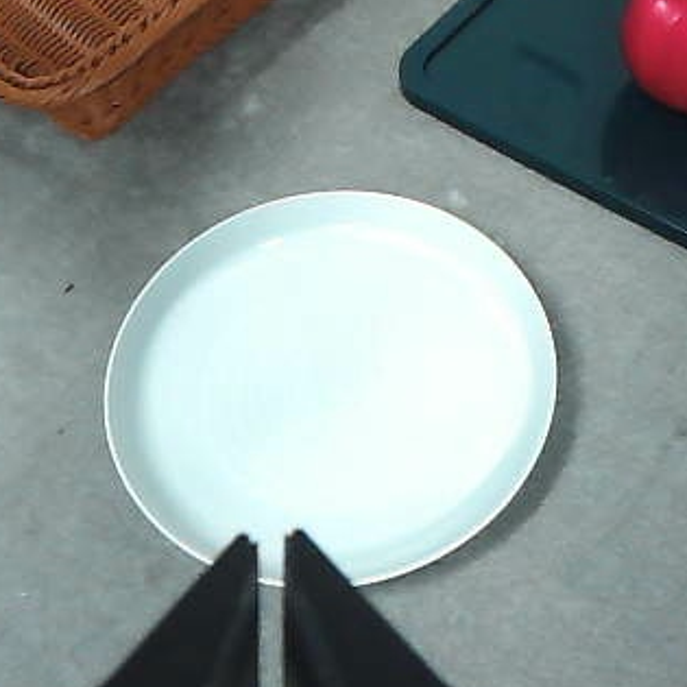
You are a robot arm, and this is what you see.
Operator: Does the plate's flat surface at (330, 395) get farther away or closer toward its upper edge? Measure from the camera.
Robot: Farther away.
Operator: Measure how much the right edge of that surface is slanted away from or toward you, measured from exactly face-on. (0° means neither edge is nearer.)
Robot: Toward me by 8 deg.
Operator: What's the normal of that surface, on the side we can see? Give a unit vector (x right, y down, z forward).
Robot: [-0.11, -0.50, -0.86]
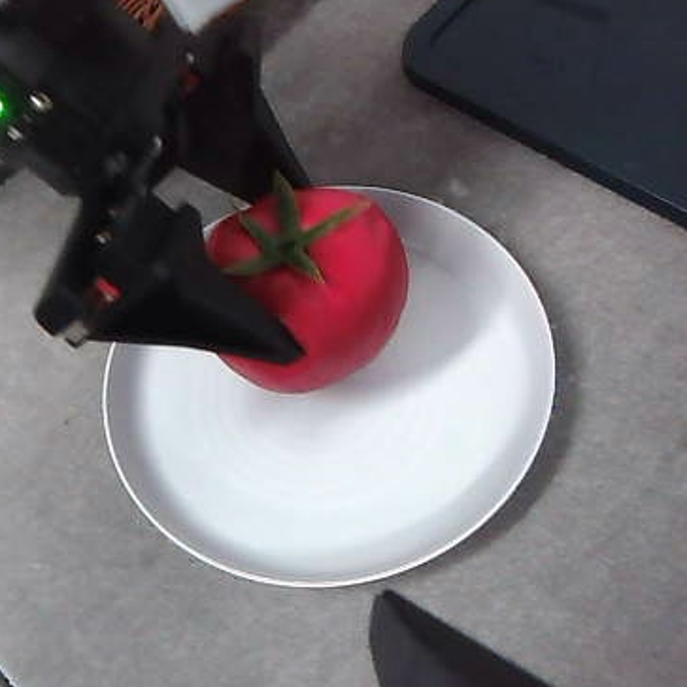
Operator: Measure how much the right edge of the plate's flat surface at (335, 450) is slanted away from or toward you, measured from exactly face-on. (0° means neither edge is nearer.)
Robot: Toward me by 7 deg.
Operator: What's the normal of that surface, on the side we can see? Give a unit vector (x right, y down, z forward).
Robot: [-0.11, -0.45, -0.89]
